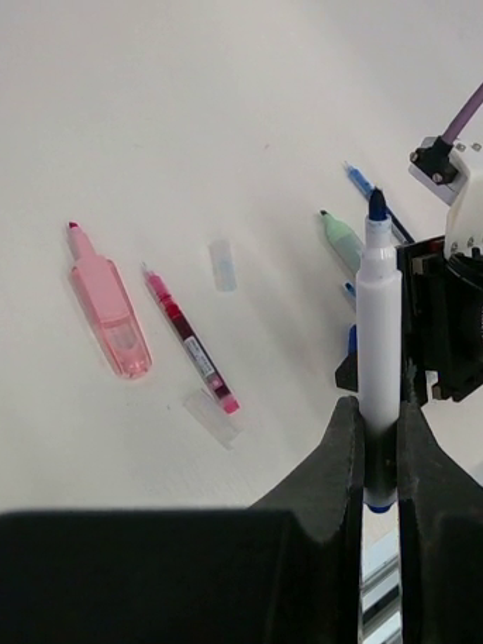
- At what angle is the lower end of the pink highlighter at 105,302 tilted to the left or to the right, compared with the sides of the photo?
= 23 degrees to the right
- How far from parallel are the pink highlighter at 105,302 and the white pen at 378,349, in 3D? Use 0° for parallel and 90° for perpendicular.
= 51 degrees
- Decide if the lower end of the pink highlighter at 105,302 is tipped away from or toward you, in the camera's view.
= toward me
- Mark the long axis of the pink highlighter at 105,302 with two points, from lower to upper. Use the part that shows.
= 137,377 and 71,223
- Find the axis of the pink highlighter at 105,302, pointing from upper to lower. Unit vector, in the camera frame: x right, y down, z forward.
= x=0.40, y=0.86, z=-0.32
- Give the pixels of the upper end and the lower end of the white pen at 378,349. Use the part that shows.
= 378,189 and 379,510
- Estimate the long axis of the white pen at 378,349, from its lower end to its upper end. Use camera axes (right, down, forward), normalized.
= x=-0.13, y=-0.85, z=-0.50
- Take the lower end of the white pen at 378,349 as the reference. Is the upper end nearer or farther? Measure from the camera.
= nearer
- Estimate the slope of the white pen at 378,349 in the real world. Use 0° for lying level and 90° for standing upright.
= 51 degrees
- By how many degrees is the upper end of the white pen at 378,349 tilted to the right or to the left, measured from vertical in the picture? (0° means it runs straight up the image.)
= 0 degrees
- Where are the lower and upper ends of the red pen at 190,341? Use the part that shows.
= 233,412 and 145,266
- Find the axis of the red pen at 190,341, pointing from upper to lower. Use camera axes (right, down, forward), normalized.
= x=0.49, y=0.81, z=-0.30
